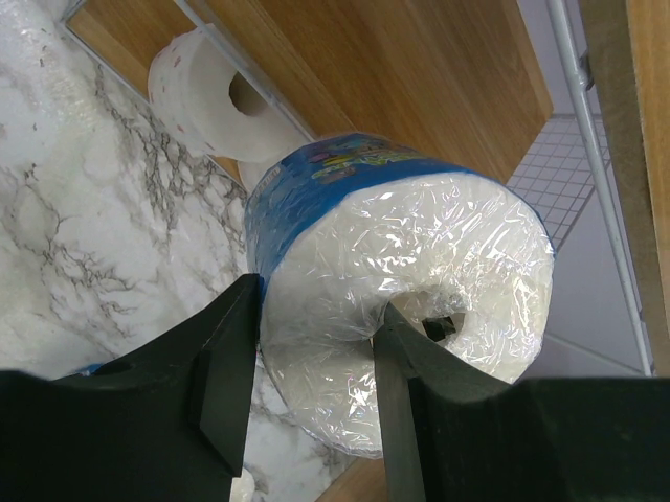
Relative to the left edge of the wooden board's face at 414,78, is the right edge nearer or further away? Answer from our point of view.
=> Further away
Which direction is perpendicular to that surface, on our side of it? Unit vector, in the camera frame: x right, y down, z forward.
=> (0.56, 0.24, -0.79)
